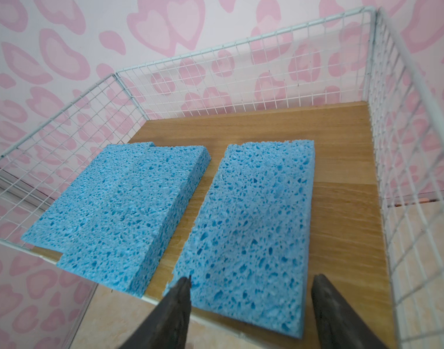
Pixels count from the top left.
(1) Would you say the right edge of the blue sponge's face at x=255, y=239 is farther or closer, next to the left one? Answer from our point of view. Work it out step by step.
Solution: Normal (right, down, forward): (-0.37, -0.65, -0.66)
Result: Closer.
